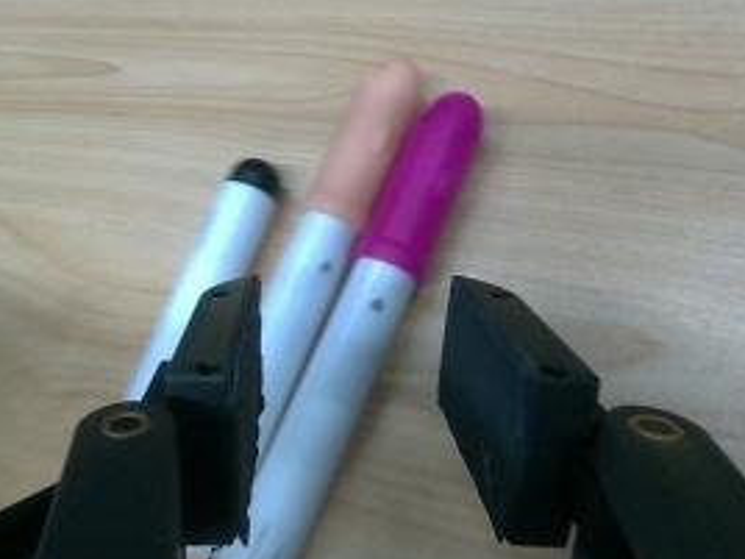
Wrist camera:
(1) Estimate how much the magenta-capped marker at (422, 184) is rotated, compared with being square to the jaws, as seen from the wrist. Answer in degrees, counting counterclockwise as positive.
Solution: -28
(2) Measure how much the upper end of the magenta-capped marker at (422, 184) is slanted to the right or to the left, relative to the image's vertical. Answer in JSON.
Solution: {"direction": "right", "degrees": 25}
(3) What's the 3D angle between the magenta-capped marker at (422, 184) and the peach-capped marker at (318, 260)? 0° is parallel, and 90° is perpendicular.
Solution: 5 degrees
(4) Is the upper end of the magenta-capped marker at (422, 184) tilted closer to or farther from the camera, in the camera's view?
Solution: Farther
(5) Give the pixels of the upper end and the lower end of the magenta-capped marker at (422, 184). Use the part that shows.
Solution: (464, 93) and (383, 268)
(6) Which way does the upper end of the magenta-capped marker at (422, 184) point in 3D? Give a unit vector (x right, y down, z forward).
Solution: (0.40, -0.88, 0.27)
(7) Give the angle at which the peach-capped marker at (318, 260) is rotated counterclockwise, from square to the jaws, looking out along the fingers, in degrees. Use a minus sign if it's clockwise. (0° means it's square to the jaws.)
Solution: -23
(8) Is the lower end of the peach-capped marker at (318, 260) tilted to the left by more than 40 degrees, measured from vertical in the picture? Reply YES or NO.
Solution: NO
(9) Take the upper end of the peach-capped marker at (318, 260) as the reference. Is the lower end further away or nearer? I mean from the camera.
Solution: Nearer
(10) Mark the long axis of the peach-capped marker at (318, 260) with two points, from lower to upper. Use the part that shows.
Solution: (245, 454) and (395, 56)
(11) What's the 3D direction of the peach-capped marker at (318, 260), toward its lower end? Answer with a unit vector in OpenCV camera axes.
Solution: (-0.32, 0.92, -0.24)
